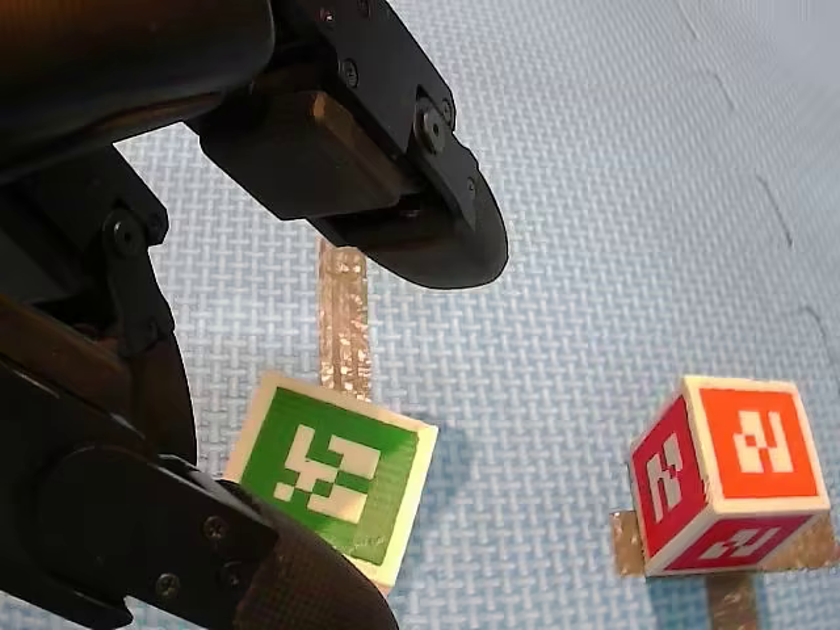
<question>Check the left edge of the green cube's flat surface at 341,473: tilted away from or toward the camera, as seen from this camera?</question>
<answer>toward</answer>
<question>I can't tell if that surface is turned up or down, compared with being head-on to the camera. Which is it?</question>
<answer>up</answer>
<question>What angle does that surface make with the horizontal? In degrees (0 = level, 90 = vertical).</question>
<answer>2°</answer>
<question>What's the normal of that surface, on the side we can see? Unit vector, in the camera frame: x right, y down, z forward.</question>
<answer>(0.22, -0.57, -0.79)</answer>
